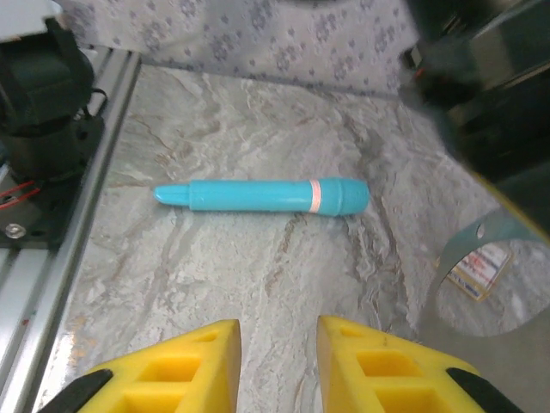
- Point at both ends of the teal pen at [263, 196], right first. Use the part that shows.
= [369, 198] and [155, 195]
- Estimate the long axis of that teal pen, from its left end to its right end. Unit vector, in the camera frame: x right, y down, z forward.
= [0.98, 0.01, 0.20]
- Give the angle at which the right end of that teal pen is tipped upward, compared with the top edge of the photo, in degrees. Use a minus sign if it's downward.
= -1
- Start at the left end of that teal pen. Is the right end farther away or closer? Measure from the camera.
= Farther away
